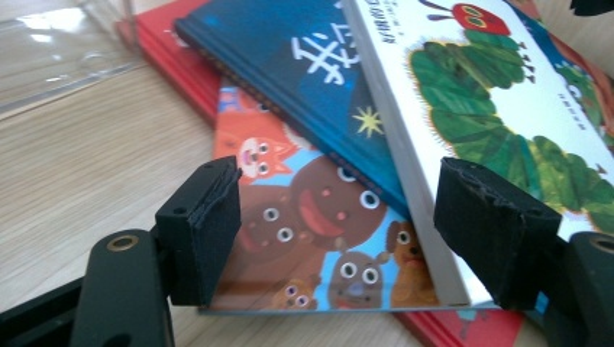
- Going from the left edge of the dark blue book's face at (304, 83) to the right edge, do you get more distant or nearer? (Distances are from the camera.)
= more distant
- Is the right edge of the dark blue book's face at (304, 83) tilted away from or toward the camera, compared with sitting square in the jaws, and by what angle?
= 15° away
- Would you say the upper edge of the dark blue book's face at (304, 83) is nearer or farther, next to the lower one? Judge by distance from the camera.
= farther
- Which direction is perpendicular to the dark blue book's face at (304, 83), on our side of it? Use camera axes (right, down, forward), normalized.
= (0.27, -0.40, -0.88)
